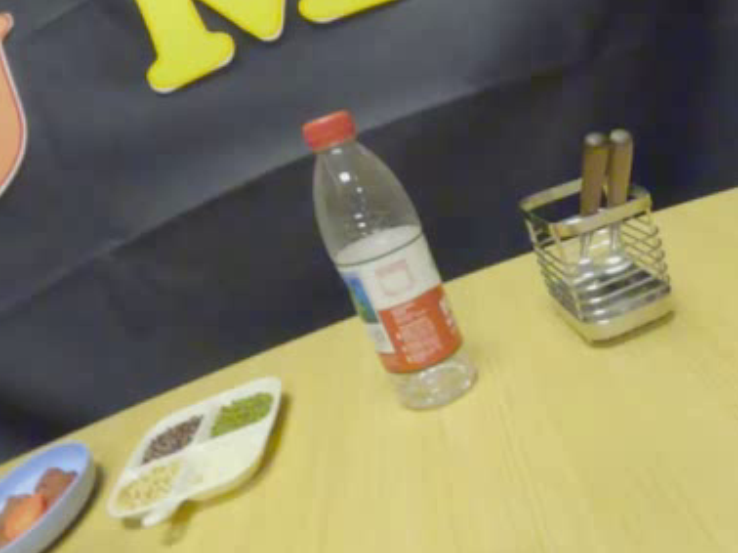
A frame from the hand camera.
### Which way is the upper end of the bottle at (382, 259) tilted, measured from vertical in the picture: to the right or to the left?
Left.

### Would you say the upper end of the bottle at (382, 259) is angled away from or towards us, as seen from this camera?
Towards.

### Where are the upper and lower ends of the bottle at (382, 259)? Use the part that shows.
(320, 117) and (448, 402)

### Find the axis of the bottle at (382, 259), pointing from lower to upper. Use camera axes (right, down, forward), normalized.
x=-0.37, y=-0.91, z=-0.17

